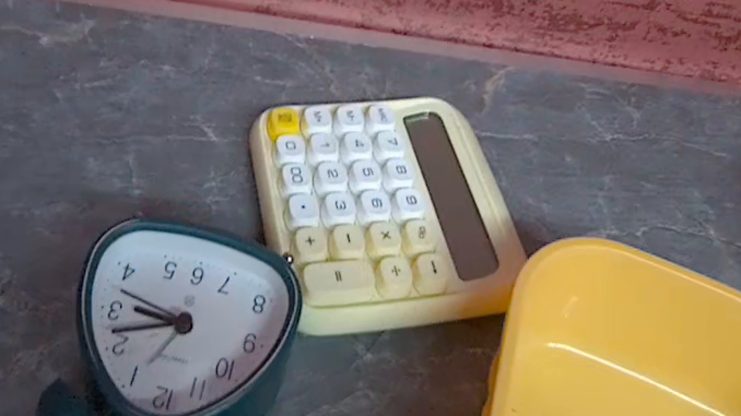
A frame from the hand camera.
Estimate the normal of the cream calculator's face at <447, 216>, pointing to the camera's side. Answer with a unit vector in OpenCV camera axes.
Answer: x=0.25, y=-0.62, z=-0.75
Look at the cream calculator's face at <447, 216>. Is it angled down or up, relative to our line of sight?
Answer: up
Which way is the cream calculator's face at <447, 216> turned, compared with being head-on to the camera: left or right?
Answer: right
